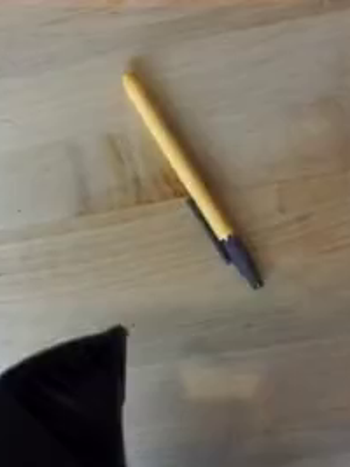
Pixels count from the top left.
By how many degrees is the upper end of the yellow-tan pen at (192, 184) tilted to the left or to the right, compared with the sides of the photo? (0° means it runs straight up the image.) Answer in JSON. {"direction": "left", "degrees": 31}
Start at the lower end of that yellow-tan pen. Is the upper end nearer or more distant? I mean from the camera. More distant
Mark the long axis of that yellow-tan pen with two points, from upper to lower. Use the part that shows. (124, 74) and (256, 289)
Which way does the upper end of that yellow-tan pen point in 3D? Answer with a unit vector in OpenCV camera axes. (-0.51, -0.84, 0.19)
